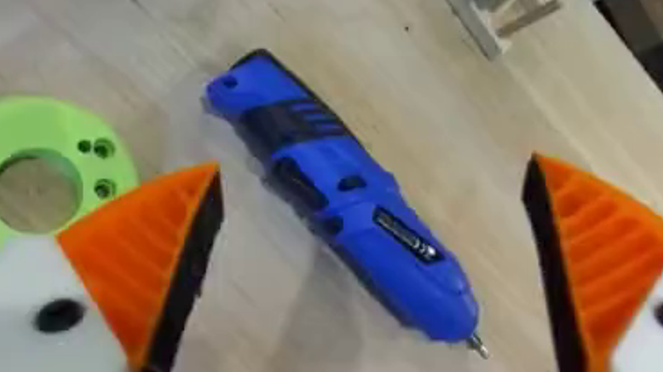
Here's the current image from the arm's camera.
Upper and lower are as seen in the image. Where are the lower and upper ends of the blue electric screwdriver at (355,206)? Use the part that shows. (484,357) and (232,63)
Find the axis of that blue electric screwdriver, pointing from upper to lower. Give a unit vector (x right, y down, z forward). (0.64, 0.75, 0.16)
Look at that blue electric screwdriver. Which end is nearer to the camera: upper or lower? The upper end
